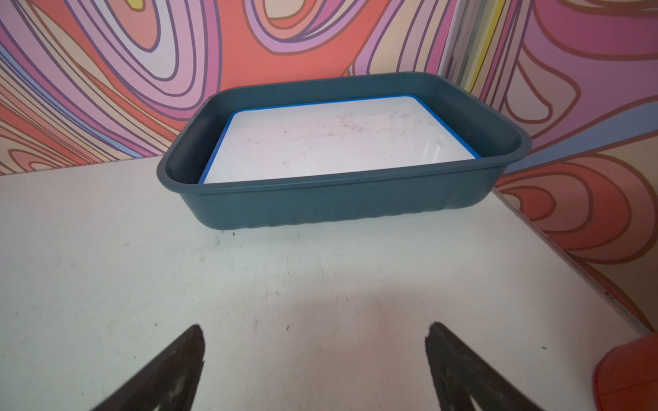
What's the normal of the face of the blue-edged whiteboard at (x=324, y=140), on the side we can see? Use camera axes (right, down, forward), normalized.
[-0.02, -0.73, -0.69]
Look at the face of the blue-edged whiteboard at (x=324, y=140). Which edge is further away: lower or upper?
The upper edge
